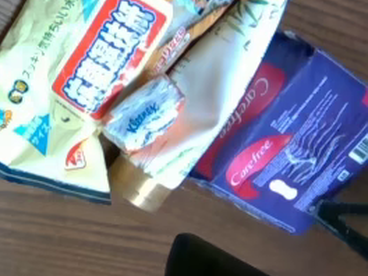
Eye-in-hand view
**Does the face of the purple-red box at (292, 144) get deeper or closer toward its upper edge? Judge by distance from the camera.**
closer

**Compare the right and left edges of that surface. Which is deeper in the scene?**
right

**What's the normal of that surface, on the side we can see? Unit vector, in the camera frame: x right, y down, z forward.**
(0.53, 0.31, -0.79)

